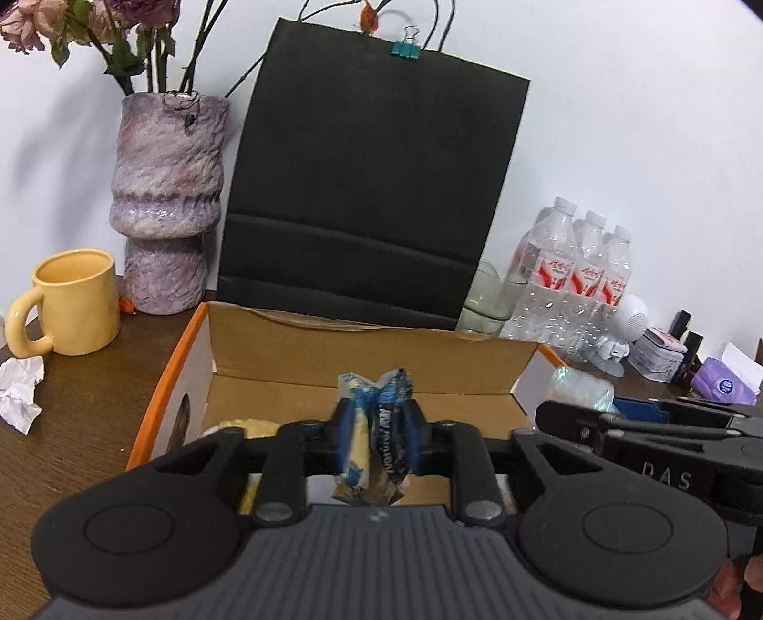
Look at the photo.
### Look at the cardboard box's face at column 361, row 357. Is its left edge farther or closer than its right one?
Closer

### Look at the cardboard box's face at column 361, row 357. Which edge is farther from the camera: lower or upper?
The lower edge

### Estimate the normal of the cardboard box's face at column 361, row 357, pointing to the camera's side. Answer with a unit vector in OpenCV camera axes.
[0.20, 0.44, -0.87]

